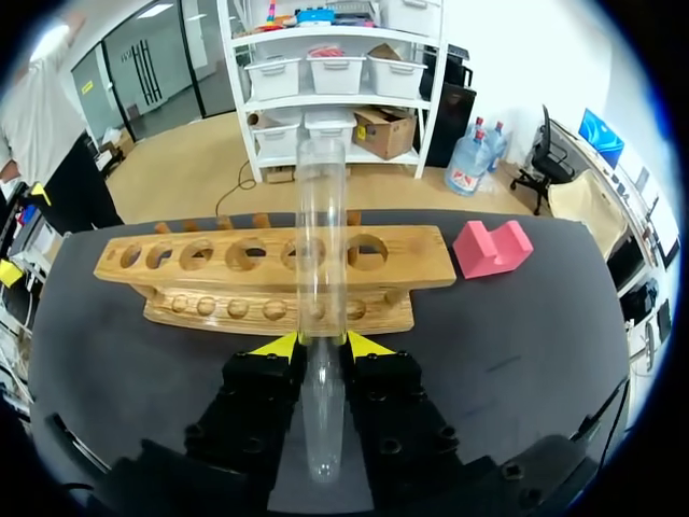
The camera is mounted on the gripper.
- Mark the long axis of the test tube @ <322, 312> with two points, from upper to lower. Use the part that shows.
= <323, 138> and <325, 482>
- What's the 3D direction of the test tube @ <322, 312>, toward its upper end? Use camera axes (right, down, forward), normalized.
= (-0.01, -0.99, 0.11)
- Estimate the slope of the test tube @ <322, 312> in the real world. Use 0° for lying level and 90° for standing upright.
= 27°
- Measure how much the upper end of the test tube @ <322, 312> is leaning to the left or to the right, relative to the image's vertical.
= 0°
